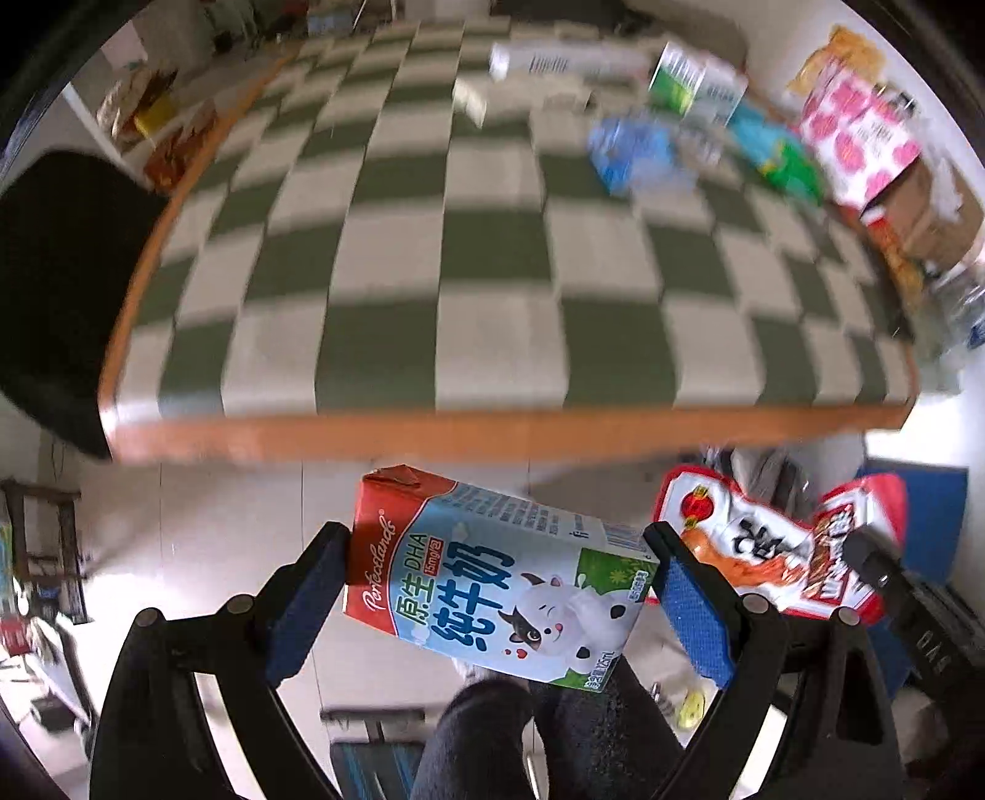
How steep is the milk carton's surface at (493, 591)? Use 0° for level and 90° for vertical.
16°.
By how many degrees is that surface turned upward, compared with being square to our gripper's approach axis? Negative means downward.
16
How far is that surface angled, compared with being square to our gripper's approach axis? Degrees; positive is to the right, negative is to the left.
-8
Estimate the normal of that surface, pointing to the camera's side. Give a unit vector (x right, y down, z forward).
(-0.12, -0.06, -0.99)
